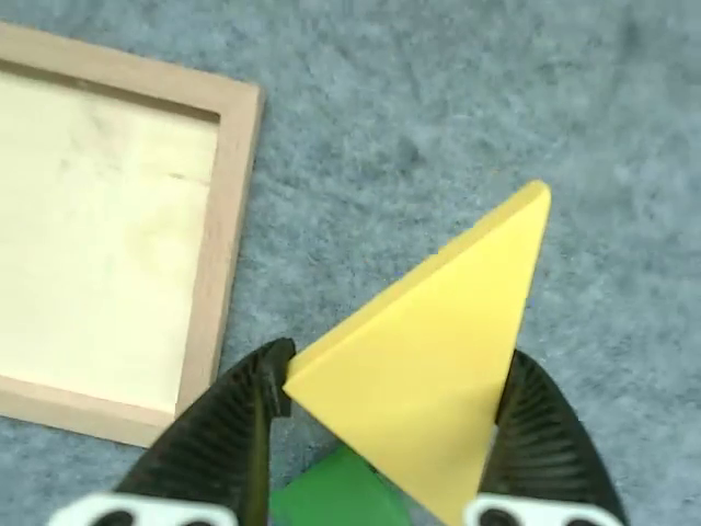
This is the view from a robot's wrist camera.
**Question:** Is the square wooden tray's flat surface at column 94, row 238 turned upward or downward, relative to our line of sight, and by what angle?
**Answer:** Down by 13 degrees.

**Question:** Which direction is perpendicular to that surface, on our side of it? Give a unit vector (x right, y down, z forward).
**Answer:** x=-0.05, y=0.24, z=-0.97

